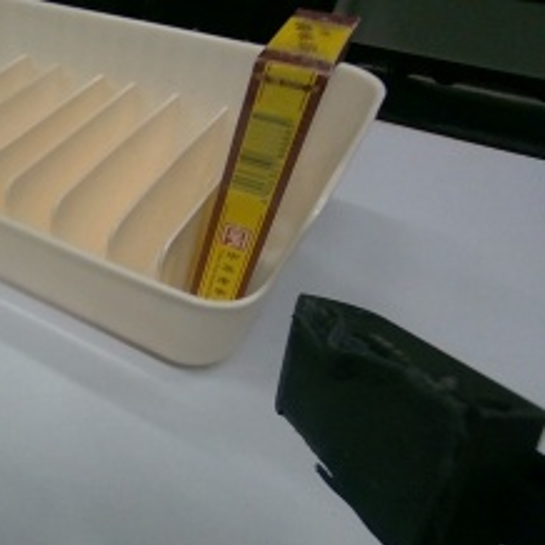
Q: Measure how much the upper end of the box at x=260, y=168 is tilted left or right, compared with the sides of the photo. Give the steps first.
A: Ends: upper x=311, y=11; lower x=216, y=302
Result: 18 degrees right
